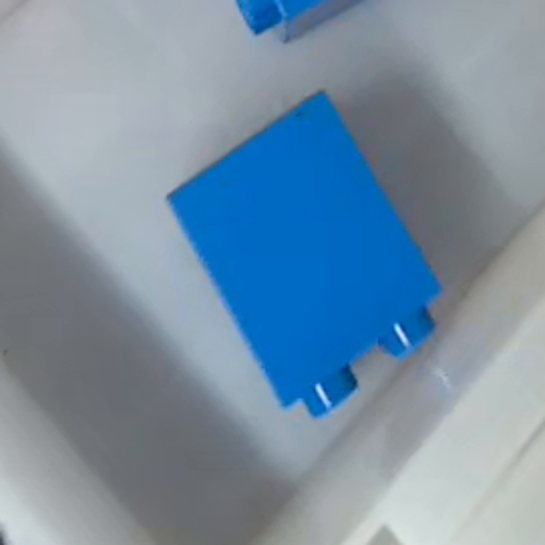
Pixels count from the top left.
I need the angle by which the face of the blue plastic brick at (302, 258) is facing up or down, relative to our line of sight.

0 deg

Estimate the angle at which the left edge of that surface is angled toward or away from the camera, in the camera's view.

2 deg toward the camera

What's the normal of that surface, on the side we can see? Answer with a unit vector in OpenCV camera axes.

[0.01, 0.00, -1.00]

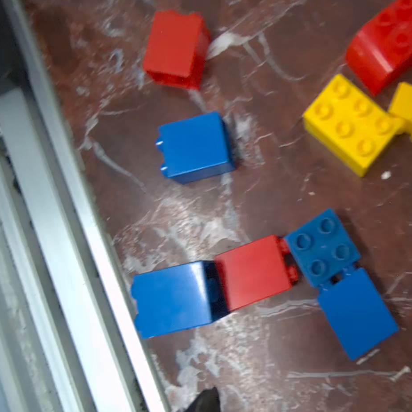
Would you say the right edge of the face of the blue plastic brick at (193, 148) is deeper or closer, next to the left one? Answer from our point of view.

closer

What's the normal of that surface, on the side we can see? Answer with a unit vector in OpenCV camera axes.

[-0.37, -0.18, -0.91]

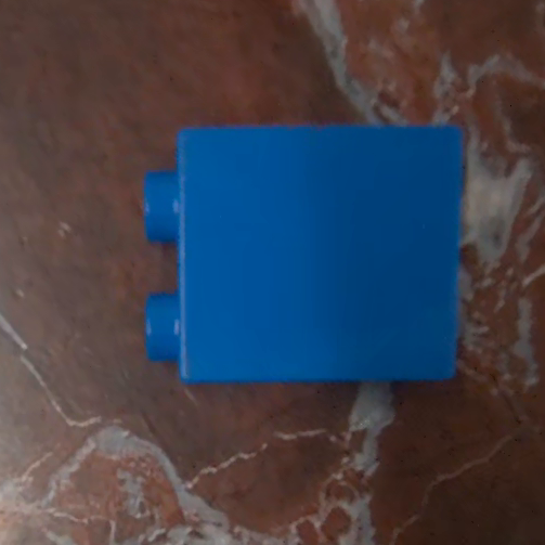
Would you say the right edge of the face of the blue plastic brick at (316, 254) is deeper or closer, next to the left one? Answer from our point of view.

deeper

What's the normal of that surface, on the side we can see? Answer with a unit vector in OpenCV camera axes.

[0.13, -0.16, -0.98]

